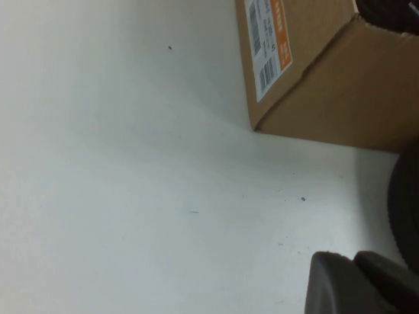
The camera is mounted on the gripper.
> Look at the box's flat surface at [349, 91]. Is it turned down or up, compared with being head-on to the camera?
down
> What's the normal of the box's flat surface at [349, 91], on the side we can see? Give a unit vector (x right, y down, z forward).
(0.05, 0.89, -0.45)
